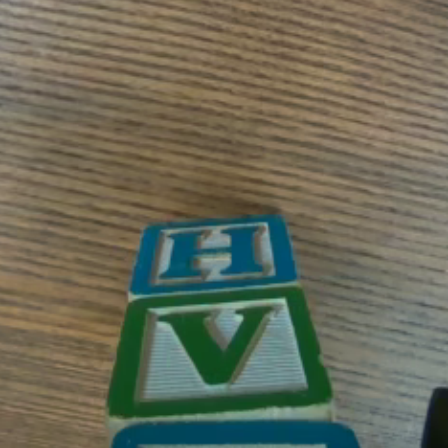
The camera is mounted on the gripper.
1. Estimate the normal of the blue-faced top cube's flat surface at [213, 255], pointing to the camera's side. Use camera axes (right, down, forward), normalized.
(-0.13, -0.89, -0.43)
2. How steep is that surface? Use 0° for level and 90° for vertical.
89°
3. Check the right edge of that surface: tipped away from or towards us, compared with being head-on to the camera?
Towards us
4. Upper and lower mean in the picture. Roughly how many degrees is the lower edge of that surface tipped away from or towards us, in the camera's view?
61° towards us
